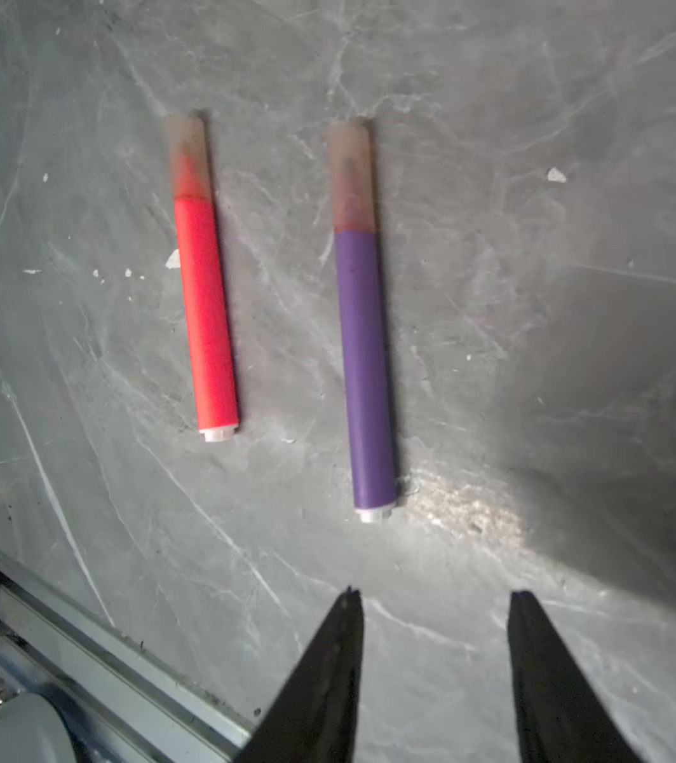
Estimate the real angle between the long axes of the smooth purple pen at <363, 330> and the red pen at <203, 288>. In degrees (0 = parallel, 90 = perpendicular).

3 deg

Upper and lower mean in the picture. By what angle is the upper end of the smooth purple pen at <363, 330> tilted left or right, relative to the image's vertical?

4 deg left

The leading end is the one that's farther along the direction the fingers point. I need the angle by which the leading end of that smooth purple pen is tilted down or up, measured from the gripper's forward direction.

63 deg up

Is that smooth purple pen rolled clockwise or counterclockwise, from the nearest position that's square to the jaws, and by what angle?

5 deg counterclockwise

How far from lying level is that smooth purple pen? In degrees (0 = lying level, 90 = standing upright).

1 deg

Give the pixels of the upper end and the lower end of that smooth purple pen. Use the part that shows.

<348, 121> and <378, 522>

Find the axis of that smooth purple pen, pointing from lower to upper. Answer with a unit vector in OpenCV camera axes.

[-0.08, -1.00, 0.00]

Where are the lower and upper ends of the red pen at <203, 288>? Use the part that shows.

<219, 441> and <185, 114>

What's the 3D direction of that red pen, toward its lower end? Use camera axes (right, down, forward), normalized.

[0.12, 0.99, -0.02]

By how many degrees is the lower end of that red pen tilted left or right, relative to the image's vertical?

6 deg right

